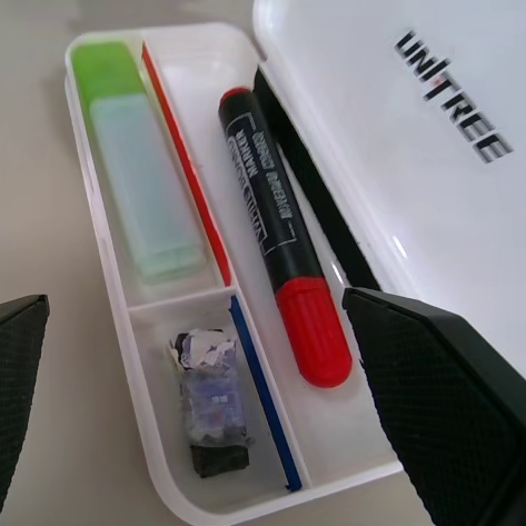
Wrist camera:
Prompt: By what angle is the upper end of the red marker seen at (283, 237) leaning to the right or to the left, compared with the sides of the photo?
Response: 19 degrees left

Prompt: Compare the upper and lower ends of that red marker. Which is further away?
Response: upper

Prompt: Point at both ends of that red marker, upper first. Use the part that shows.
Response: (232, 89) and (334, 387)

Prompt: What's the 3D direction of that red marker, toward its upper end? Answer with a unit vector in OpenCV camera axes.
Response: (-0.26, -0.88, 0.40)

